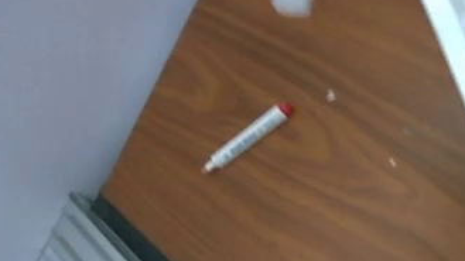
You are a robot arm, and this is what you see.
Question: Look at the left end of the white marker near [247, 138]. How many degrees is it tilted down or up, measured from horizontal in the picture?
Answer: 37° down

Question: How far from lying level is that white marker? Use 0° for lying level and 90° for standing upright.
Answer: 1°

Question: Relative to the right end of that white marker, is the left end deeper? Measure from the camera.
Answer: Yes

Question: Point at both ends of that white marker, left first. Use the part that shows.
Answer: [203, 172] and [291, 104]

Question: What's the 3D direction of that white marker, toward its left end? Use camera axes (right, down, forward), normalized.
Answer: [-0.69, 0.55, 0.48]

